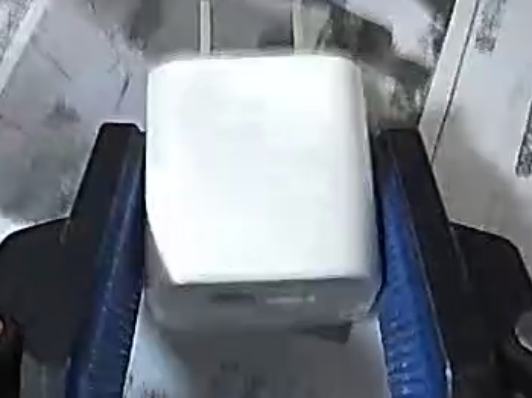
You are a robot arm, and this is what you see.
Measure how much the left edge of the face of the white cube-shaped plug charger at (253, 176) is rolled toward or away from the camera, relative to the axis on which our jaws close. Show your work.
Normal (right, down, forward): x=-0.09, y=-0.22, z=-0.97
Line between the fingertips: x=1.00, y=0.00, z=0.01
Result: away by 6 deg
